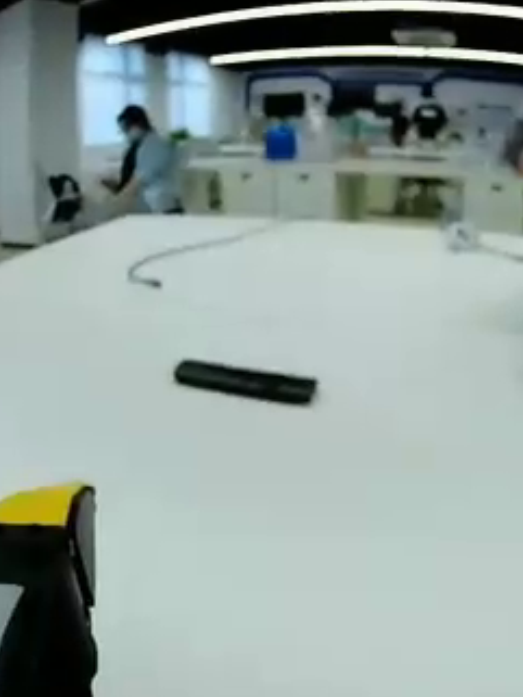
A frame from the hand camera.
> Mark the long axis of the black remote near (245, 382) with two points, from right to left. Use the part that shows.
(315, 393) and (175, 370)
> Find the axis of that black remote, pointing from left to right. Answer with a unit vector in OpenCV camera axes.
x=0.93, y=0.12, z=-0.34
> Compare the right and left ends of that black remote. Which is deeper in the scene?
left
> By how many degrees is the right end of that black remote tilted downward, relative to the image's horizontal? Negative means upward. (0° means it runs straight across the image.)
9
